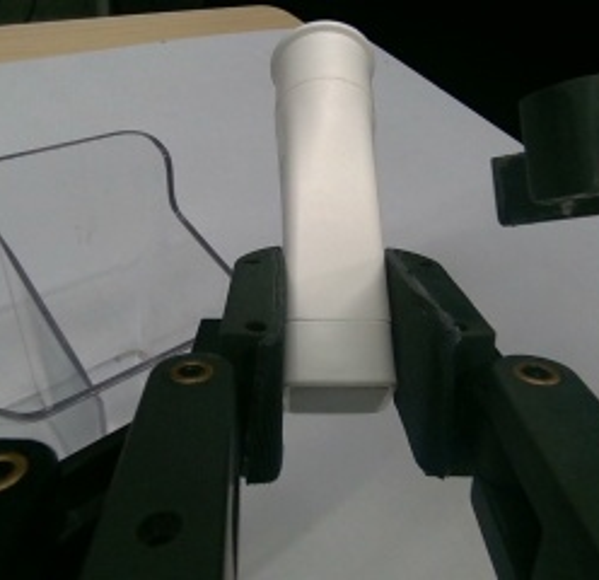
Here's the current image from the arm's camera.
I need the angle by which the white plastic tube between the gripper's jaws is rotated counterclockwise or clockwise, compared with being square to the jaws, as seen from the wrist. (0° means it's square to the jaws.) counterclockwise by 3°
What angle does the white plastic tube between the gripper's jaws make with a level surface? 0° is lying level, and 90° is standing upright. 26°
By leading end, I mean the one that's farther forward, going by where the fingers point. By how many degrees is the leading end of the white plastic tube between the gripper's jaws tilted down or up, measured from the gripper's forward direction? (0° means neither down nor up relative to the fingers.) up by 57°
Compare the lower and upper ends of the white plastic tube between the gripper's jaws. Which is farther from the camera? upper
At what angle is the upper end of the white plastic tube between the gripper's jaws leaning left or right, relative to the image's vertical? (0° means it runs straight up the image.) left by 4°
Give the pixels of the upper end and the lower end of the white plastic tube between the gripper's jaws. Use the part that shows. (320, 22) and (344, 412)
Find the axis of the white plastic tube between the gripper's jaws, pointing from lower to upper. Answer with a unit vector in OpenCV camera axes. (-0.04, -0.96, 0.26)
